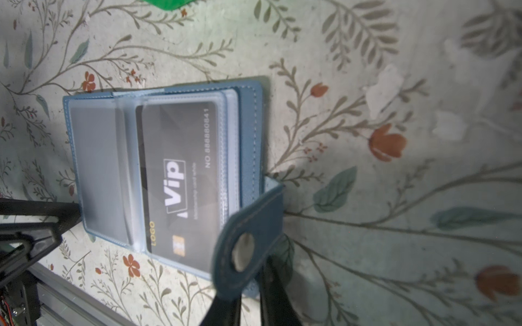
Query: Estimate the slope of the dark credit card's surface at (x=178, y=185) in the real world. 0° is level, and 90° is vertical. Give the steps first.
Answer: Normal (right, down, forward): x=-0.32, y=0.16, z=-0.93
Up: x=-0.33, y=0.15, z=-0.93
Result: 1 degree.
